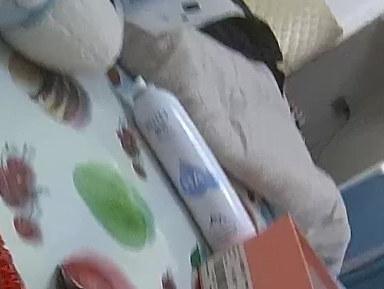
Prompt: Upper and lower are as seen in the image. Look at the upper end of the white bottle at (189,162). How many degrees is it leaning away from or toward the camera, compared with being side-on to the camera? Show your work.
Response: Ends: upper (133,82); lower (240,244)
Axis, lower to upper (right, down, forward): x=-0.56, y=-0.82, z=0.06
Result: 2 deg away

